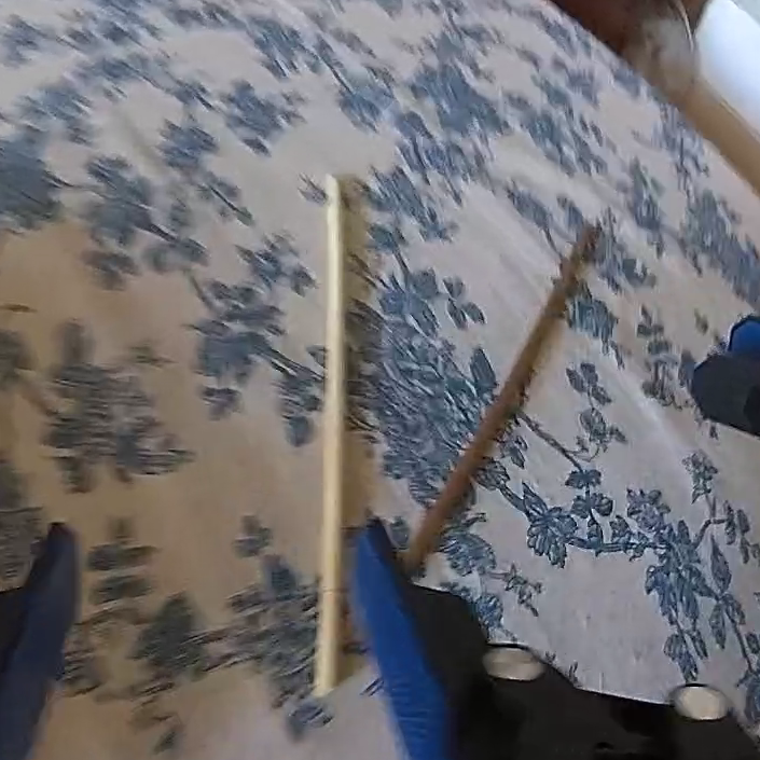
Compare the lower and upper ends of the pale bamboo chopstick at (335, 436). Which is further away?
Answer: The upper end.
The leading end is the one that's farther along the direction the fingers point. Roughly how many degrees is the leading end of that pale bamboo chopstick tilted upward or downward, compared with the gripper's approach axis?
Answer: 42° upward.
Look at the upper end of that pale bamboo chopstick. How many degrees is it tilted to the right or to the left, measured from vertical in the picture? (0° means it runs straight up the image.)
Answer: 1° to the right.
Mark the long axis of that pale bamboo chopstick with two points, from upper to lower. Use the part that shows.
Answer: (333, 176) and (323, 696)
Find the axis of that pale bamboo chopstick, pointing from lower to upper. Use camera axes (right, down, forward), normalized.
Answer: [-0.03, -0.84, 0.53]
